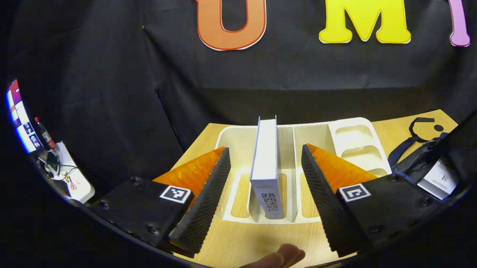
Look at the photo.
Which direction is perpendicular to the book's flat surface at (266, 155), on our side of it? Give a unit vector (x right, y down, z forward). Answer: x=-0.21, y=-0.79, z=-0.58
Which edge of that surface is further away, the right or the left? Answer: The left edge.
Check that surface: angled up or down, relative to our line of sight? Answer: Up.
